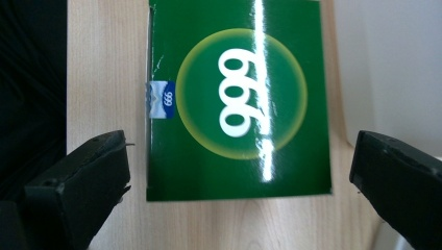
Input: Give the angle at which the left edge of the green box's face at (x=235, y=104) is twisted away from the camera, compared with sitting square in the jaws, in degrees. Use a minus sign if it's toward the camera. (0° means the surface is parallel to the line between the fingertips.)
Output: -3
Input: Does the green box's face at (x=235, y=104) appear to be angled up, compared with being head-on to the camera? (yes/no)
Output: yes
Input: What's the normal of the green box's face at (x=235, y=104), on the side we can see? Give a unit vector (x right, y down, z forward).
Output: (0.07, -0.10, -0.99)
